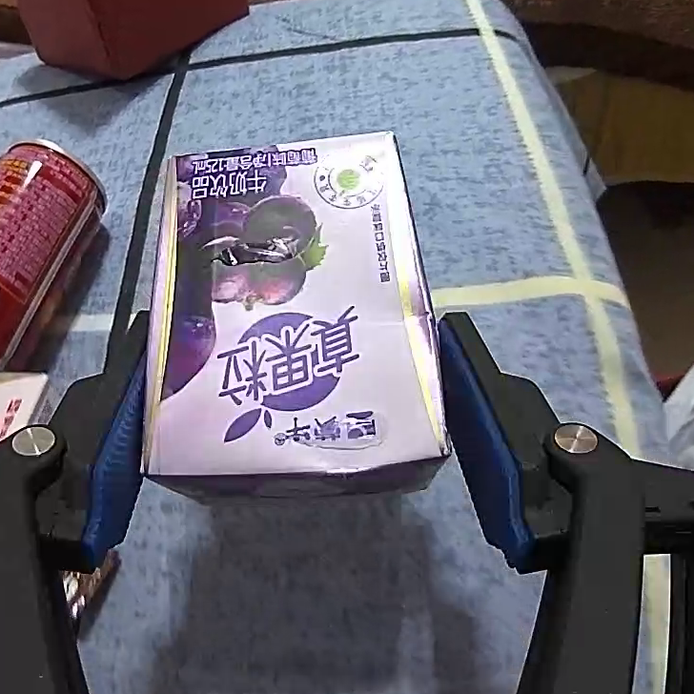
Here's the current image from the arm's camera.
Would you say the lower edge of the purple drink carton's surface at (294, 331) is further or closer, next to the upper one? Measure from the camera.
closer
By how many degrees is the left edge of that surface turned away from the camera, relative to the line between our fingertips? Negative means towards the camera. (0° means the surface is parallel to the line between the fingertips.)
5
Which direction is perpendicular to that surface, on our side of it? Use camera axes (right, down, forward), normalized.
(-0.01, -0.38, -0.92)
